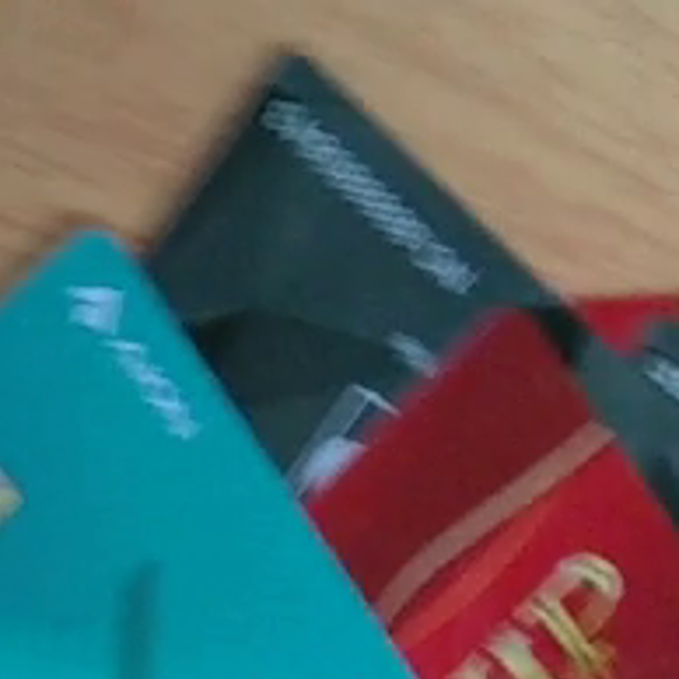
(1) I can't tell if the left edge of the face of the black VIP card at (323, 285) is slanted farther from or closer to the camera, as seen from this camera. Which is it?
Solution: closer to the camera
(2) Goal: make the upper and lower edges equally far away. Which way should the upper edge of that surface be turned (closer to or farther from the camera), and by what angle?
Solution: turn it 2° closer to the camera
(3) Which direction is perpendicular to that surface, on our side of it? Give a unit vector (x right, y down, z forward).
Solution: x=0.46, y=0.01, z=-0.89
